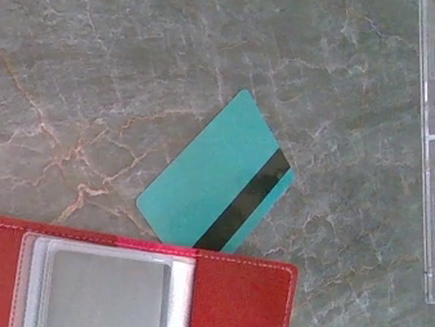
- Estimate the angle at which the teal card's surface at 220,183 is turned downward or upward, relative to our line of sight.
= up by 7 degrees
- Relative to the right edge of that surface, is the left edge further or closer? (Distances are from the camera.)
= closer
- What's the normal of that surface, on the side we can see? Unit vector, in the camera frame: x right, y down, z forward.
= (0.71, -0.12, -0.69)
